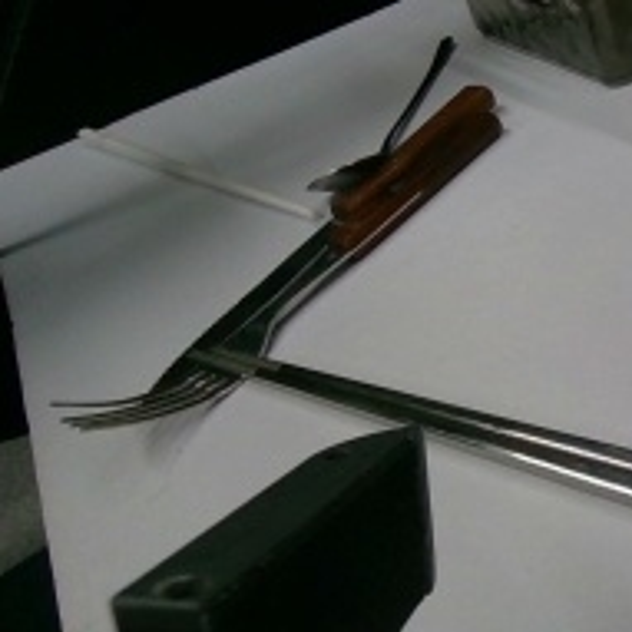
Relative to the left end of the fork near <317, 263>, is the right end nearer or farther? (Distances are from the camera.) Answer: farther
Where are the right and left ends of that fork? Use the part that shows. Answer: <495, 100> and <113, 451>
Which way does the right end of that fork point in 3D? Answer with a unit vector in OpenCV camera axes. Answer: (0.65, -0.70, 0.29)
